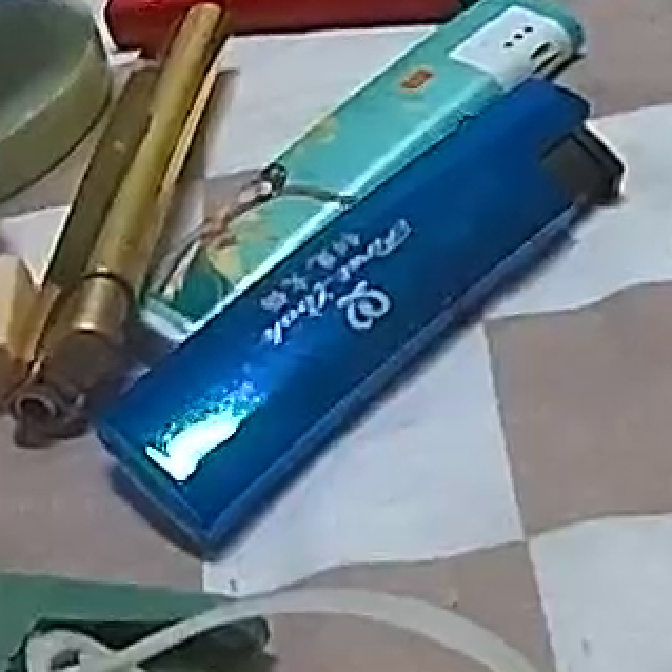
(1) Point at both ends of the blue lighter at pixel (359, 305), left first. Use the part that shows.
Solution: (138, 505) and (594, 119)
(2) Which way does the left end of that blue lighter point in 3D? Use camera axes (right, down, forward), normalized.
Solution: (-0.71, 0.59, -0.37)
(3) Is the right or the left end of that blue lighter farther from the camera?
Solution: Right.
